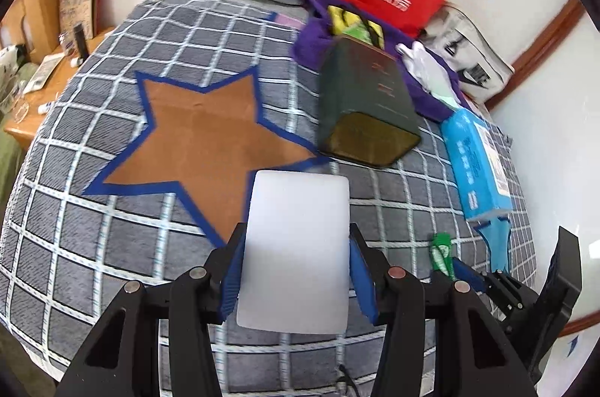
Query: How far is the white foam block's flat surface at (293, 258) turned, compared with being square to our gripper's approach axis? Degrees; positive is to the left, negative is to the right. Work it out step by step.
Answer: Normal (right, down, forward): x=0.04, y=-0.29, z=-0.96
Fingers: x=-0.03, y=-0.38, z=0.93
Result: -1
